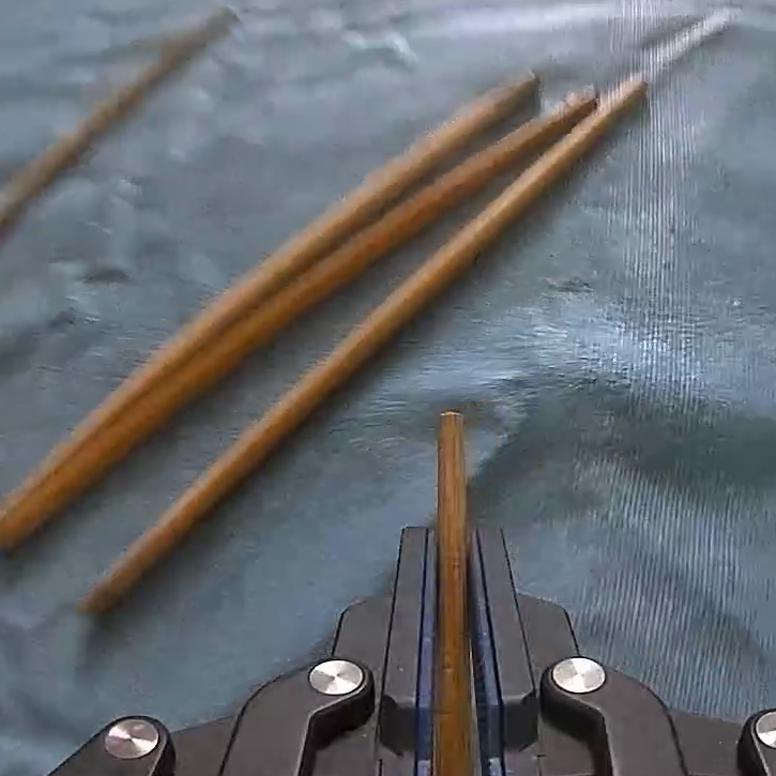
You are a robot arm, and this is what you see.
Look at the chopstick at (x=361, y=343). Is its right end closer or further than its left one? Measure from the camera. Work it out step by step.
Ends: right (x=647, y=83); left (x=88, y=616)
Axis, left to right (right, down, forward): x=0.70, y=-0.69, z=0.17
Result: further

